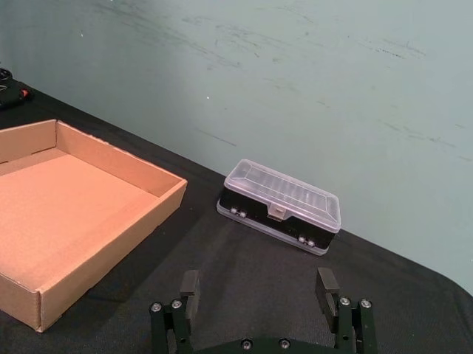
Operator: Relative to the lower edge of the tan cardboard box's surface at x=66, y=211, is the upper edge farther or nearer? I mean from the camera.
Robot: Farther.
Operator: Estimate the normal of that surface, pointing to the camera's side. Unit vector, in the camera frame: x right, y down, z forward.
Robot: x=0.31, y=-0.84, z=-0.45
